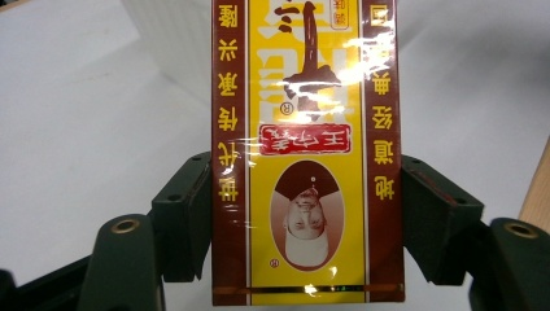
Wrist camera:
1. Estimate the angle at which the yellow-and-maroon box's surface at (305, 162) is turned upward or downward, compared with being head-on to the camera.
1 degree downward
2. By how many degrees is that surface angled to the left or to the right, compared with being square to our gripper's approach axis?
1 degree to the right
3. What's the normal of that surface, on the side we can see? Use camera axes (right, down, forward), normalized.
[0.02, 0.00, -1.00]
